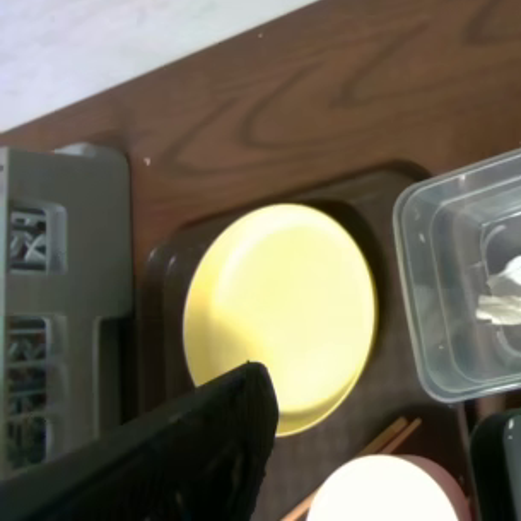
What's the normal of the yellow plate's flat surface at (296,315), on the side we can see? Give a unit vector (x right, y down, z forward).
(-0.67, -0.10, -0.74)
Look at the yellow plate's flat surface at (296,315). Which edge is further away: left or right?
Left.
